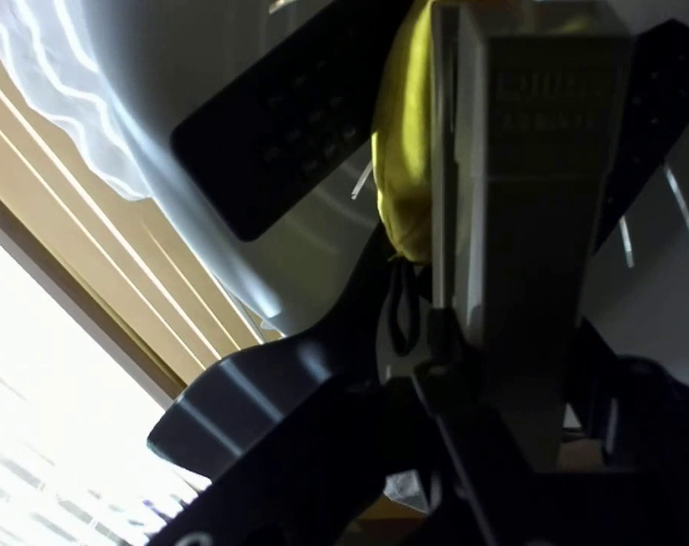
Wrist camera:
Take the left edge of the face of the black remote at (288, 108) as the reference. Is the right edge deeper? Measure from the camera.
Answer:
yes
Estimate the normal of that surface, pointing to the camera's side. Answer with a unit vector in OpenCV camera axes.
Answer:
x=0.53, y=0.35, z=-0.77
